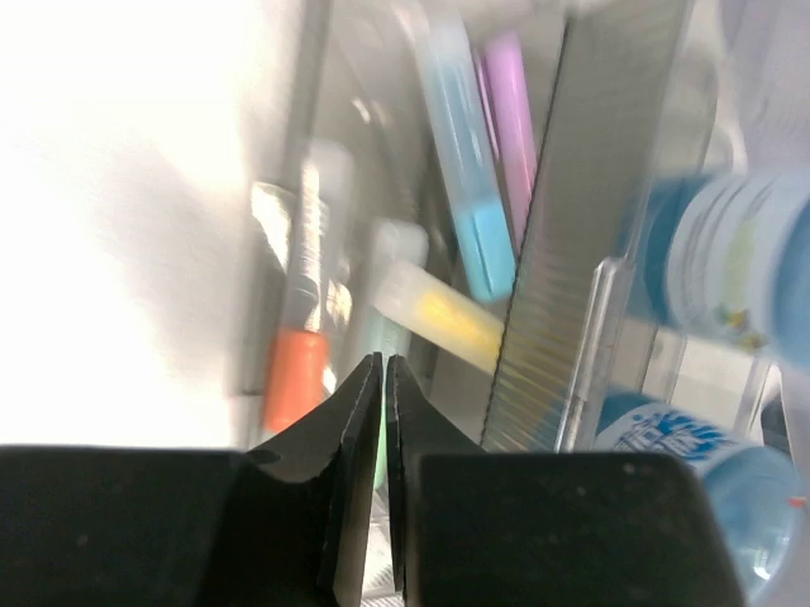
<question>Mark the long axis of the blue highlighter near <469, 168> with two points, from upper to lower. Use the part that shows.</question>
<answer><435, 20> and <499, 299></answer>
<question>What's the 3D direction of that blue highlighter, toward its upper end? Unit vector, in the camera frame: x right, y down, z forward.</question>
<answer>(-0.25, -0.96, -0.14)</answer>
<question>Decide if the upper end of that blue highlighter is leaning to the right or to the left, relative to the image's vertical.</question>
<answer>Left.</answer>
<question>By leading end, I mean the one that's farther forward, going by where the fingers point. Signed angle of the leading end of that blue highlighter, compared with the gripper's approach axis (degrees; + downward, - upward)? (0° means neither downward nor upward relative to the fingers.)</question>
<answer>-48</answer>
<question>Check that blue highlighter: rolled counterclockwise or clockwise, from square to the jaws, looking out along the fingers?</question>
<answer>CCW.</answer>
